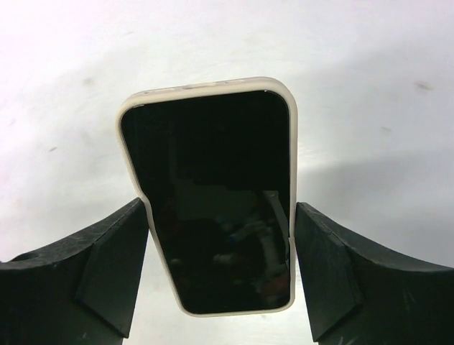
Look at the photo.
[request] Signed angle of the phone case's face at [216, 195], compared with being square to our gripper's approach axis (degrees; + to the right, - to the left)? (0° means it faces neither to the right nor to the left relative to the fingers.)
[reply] 1
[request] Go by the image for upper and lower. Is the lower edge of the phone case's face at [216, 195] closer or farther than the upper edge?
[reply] farther
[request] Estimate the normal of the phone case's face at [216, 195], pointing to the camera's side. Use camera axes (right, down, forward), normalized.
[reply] (0.01, 0.51, -0.86)
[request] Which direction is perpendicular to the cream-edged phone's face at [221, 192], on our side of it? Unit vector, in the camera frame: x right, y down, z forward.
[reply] (0.01, 0.51, -0.86)
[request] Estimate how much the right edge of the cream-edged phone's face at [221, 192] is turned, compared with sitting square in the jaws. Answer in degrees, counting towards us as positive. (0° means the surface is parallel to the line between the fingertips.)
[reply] -1
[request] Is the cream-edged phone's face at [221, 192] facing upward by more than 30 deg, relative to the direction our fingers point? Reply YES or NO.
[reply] NO
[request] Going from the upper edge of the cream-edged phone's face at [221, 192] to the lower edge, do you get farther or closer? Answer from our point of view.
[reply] farther
